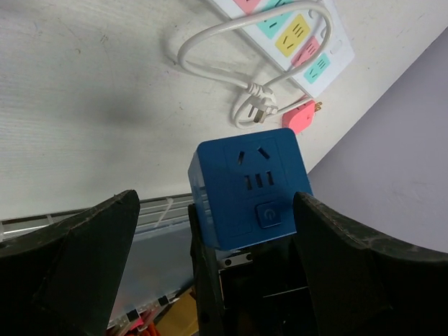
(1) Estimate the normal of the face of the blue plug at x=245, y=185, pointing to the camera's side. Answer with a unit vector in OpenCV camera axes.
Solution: [0.19, -0.19, -0.96]
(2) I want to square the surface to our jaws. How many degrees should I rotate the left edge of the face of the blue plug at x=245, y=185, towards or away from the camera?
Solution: Turn it away from the camera by 12°.
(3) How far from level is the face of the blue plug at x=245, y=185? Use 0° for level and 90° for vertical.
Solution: 68°.
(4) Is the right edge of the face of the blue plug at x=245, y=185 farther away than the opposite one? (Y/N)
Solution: Y
